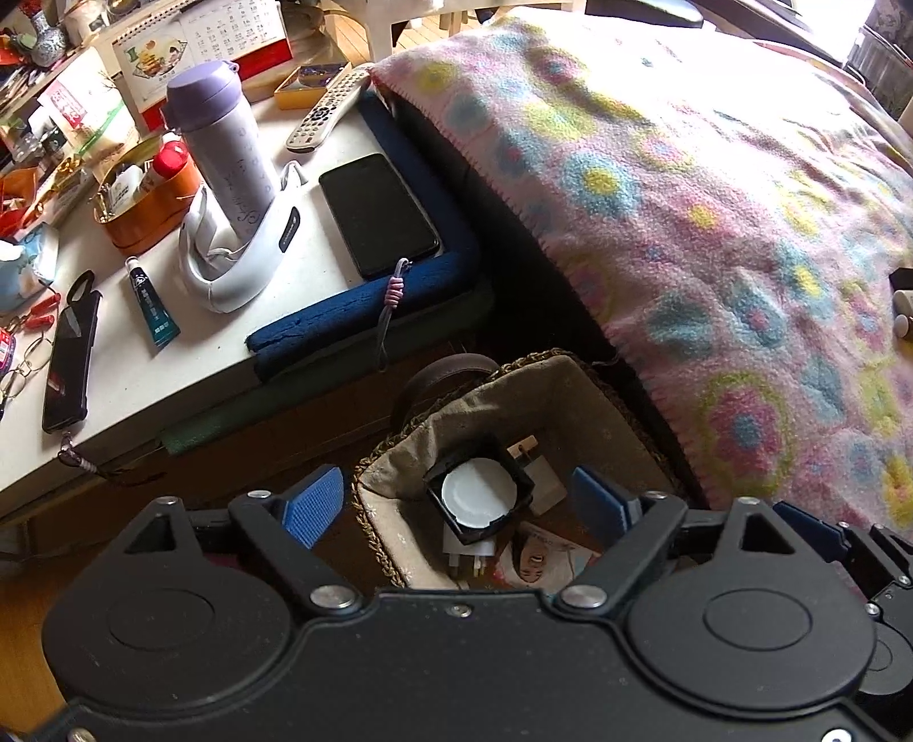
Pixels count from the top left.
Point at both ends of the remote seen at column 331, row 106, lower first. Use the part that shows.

column 295, row 155 and column 369, row 60

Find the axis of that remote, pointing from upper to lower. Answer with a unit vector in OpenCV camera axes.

x=-0.30, y=0.92, z=-0.27

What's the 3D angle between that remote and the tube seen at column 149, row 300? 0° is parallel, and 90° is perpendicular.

61°

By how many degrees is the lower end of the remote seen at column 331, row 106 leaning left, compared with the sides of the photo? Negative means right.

38

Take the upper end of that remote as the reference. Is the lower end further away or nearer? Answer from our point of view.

nearer

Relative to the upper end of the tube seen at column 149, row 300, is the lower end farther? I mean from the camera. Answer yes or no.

no

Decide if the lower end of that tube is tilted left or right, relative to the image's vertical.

right

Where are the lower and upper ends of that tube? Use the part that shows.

column 170, row 343 and column 129, row 257

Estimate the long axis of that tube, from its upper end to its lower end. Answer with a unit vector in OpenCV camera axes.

x=0.69, y=0.69, z=-0.22

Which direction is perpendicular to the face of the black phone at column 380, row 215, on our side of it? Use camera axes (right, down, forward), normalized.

x=-0.01, y=-0.40, z=-0.92

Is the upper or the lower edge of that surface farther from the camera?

upper

